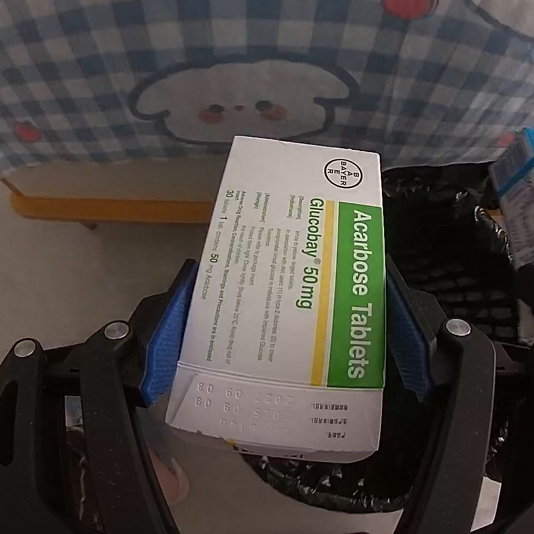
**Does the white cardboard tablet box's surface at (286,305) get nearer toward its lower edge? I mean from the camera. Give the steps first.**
Normal (right, down, forward): (-0.04, -0.38, -0.92)
Result: Yes.

